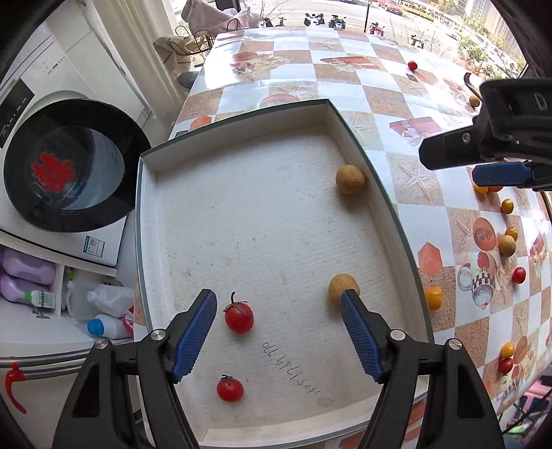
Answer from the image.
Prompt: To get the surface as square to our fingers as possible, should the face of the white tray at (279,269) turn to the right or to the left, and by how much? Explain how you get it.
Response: Normal (right, down, forward): x=-0.08, y=-0.33, z=-0.94
Fingers: x=0.00, y=-0.21, z=0.98
Result: turn it to the right by 6°

